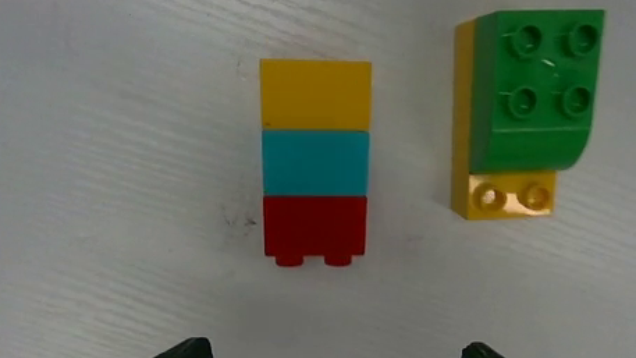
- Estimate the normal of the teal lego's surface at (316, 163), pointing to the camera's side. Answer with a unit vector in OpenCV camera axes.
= (0.06, 0.13, -0.99)
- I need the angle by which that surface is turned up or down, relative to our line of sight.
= 6° down
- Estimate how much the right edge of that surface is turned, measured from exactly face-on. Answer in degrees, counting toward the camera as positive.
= -3
